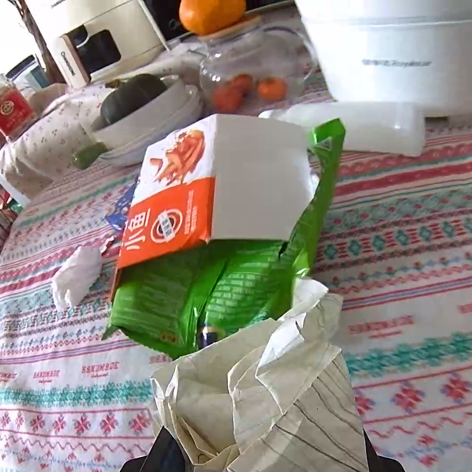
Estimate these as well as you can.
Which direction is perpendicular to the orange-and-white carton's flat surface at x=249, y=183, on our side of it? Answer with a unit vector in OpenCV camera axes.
x=0.03, y=-0.54, z=-0.84

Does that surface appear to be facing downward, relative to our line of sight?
No.

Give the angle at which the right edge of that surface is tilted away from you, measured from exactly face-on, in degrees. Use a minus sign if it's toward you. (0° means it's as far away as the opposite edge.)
5

